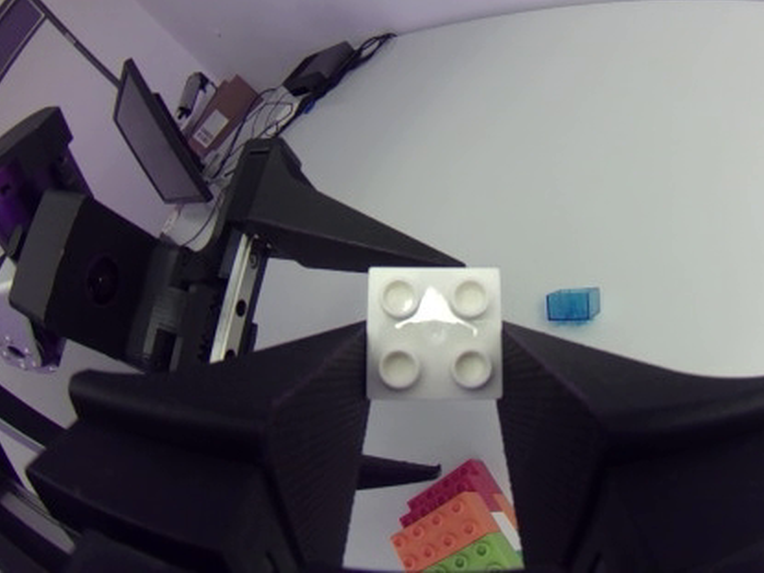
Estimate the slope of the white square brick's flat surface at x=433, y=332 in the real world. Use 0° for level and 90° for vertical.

42 deg

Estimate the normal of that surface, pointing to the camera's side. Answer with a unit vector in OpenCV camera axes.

[-0.10, -0.14, -0.99]

